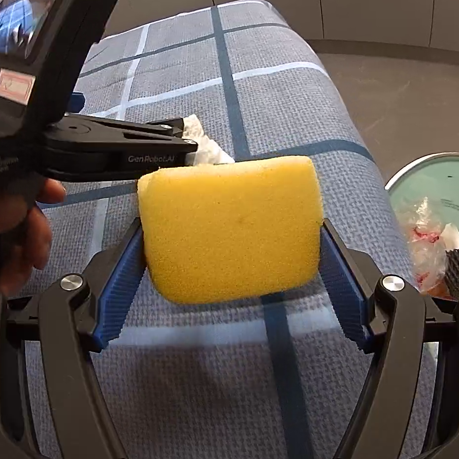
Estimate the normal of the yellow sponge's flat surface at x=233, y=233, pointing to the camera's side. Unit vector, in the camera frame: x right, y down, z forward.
(0.09, 0.12, -0.99)
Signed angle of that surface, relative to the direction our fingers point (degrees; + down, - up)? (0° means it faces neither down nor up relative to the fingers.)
-24
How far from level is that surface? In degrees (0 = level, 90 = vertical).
41 degrees
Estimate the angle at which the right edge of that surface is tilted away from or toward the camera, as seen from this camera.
away from the camera by 6 degrees
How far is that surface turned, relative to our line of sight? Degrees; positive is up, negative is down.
-7
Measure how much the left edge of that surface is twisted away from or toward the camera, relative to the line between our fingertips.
toward the camera by 5 degrees
